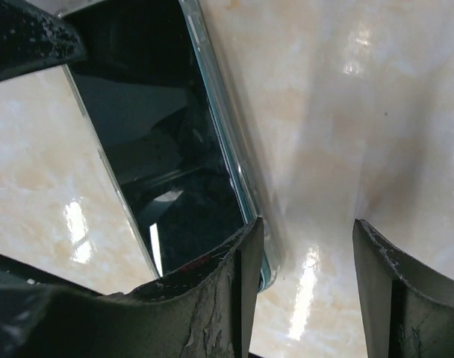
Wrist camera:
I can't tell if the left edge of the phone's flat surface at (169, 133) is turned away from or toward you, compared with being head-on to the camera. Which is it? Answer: away
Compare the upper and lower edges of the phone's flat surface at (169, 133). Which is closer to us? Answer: upper
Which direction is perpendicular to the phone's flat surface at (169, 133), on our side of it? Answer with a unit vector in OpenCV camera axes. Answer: [-0.46, 0.39, -0.80]
